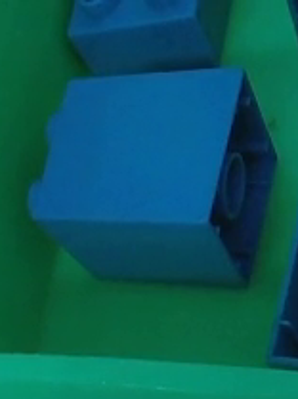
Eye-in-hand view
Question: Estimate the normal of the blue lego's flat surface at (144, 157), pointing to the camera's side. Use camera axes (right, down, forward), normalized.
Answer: [-0.35, -0.47, -0.81]

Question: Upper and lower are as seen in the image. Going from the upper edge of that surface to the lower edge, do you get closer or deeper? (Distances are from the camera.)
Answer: closer

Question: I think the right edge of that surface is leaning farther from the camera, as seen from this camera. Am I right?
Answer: no

